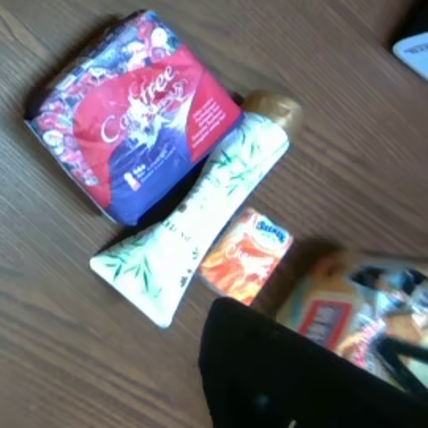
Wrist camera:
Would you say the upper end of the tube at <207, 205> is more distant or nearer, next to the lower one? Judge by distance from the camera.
more distant
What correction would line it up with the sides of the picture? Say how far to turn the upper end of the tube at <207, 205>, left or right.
turn it left by 40°
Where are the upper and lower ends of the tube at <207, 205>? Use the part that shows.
<293, 101> and <128, 300>
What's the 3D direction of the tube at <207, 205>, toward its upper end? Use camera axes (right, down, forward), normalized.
[0.57, -0.77, 0.28]
